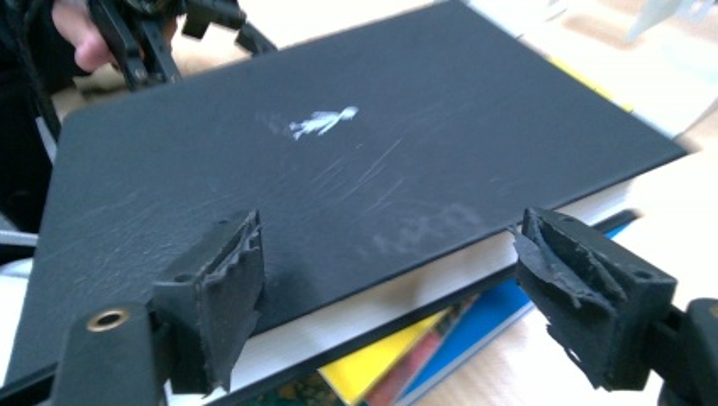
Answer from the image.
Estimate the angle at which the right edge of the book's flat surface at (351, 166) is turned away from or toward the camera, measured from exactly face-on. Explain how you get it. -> Normal (right, down, forward): (-0.05, -0.59, -0.81)
Result: 5° toward
